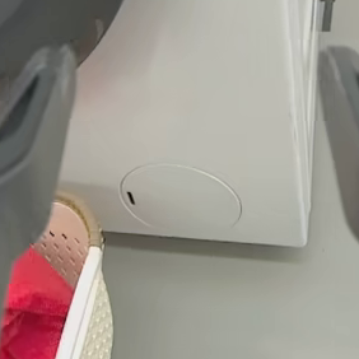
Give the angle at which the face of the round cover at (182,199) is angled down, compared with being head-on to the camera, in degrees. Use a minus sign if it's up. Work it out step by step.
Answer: Normal (right, down, forward): (-0.17, 0.78, -0.61)
Result: 54
